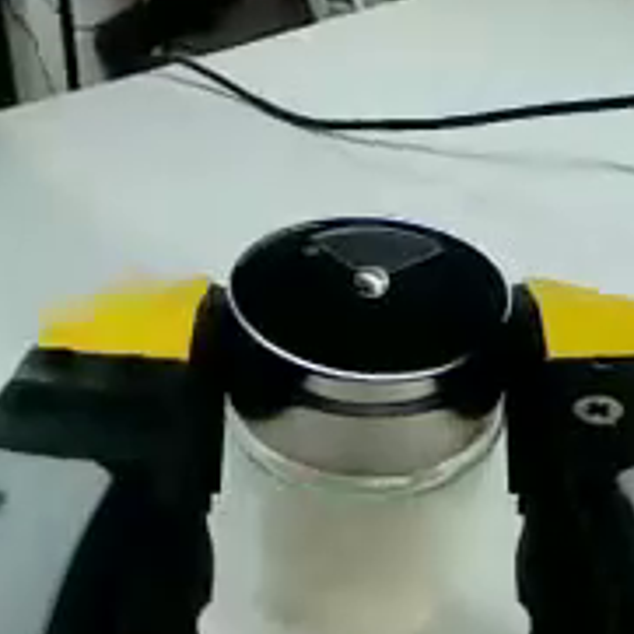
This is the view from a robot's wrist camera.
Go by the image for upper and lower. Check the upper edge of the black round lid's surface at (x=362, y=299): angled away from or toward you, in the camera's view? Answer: away
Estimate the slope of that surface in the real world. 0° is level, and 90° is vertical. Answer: 9°
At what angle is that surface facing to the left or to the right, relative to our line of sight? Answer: 5° right
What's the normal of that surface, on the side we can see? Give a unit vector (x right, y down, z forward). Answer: [0.02, -0.73, -0.68]
